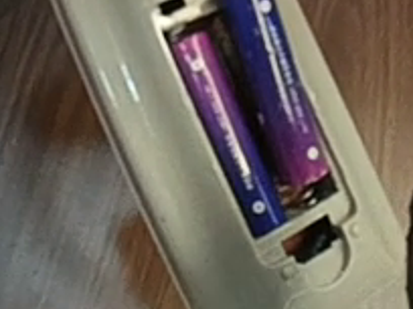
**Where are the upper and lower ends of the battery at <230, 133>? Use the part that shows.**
<188, 35> and <273, 231>

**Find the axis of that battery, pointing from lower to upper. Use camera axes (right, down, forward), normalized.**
(-0.39, -0.91, -0.15)

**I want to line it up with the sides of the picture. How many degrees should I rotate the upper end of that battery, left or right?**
turn it 23° right

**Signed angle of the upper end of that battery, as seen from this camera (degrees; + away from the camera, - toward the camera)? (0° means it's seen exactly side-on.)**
-8

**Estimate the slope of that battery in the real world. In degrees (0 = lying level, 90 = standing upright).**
24°

